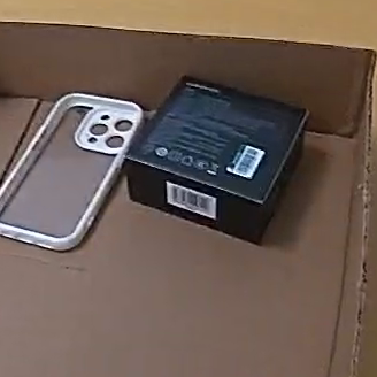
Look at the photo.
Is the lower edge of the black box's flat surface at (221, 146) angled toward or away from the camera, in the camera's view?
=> Toward
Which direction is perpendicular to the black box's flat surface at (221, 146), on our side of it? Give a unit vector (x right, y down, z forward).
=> (-0.01, -0.67, -0.74)
